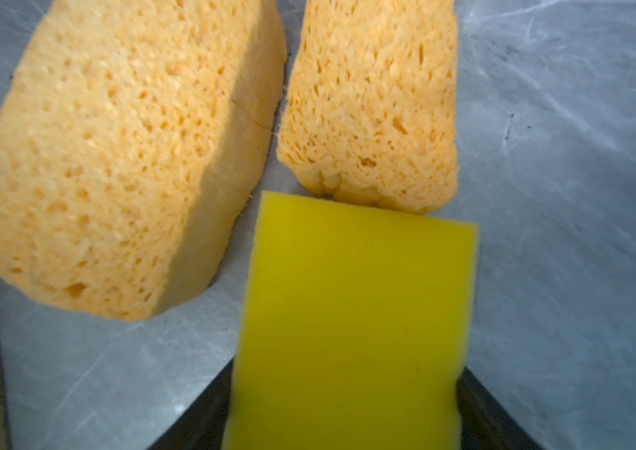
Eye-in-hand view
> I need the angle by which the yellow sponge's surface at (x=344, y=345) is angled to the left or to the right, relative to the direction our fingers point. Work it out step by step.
Normal (right, down, forward): (-0.07, -0.07, -0.99)
Fingers: (0.10, -0.47, 0.87)
Result: 2 degrees to the right.
